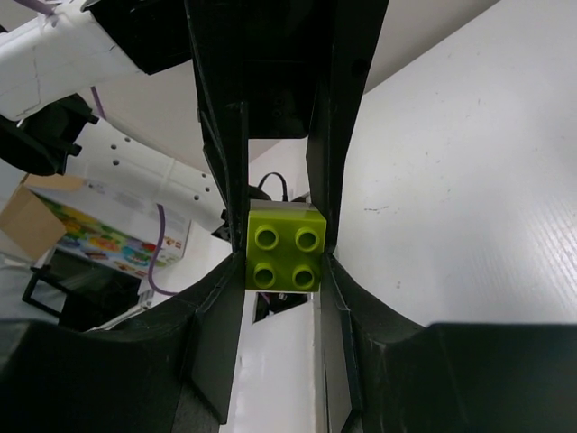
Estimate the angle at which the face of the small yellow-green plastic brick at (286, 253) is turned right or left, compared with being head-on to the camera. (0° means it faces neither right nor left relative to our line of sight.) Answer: right by 3°
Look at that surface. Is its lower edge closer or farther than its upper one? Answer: farther
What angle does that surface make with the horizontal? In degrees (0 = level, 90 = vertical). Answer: 62°
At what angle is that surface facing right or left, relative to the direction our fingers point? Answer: right by 6°
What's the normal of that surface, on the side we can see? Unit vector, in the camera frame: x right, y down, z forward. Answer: x=0.05, y=0.15, z=-0.99
